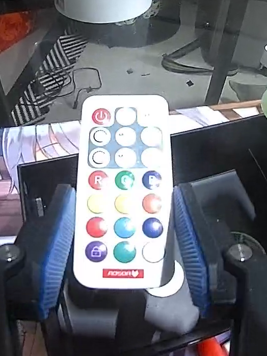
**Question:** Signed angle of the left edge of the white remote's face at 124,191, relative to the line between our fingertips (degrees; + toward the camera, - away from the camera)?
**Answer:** -2

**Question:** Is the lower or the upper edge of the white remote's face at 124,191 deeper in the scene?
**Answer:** Upper

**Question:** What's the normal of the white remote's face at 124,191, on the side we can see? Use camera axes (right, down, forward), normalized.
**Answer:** (0.01, -0.27, -0.96)

